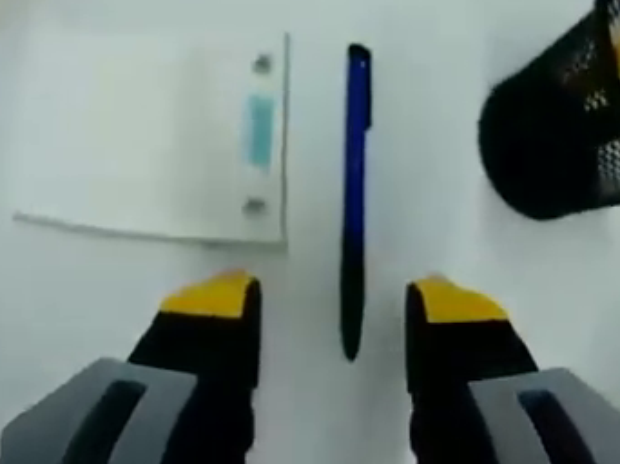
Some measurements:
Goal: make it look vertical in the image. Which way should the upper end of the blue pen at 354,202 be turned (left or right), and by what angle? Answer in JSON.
{"turn": "left", "degrees": 2}

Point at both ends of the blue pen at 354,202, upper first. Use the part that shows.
358,44 and 348,359

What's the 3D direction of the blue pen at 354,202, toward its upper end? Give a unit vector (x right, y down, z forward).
x=0.05, y=-1.00, z=0.02

